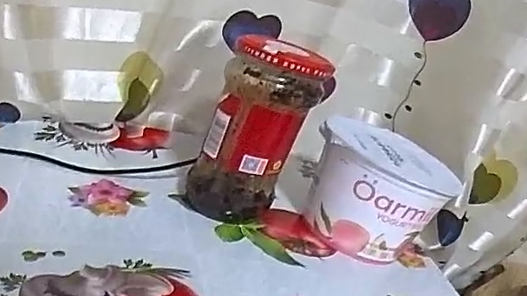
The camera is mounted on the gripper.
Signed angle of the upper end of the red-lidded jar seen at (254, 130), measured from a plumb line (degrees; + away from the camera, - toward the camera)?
-1
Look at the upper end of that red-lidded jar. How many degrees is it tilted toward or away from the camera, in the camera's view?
19° toward the camera
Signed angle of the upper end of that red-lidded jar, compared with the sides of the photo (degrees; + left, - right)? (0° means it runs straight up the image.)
-22
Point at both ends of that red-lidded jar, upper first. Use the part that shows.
(292, 43) and (219, 220)
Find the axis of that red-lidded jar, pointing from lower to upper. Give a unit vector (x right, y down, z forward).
(0.33, -0.88, -0.33)
